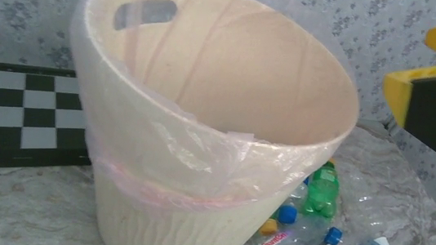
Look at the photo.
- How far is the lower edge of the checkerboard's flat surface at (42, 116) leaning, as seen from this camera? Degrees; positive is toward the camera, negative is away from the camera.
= 46
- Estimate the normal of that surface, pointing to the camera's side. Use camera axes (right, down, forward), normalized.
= x=0.29, y=-0.71, z=-0.64
